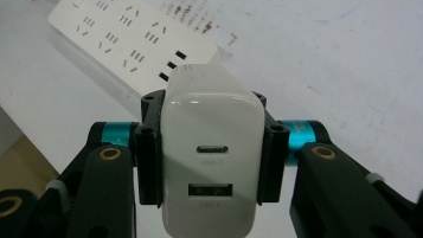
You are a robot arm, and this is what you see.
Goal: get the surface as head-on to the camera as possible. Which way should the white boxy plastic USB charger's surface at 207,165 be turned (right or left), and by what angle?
Turn it left by 7 degrees
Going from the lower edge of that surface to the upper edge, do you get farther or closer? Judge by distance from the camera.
Closer
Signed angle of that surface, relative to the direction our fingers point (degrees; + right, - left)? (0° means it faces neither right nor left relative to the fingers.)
-1
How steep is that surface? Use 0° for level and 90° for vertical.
33 degrees
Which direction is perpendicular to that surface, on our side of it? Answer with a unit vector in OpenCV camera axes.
(0.13, 0.34, -0.93)
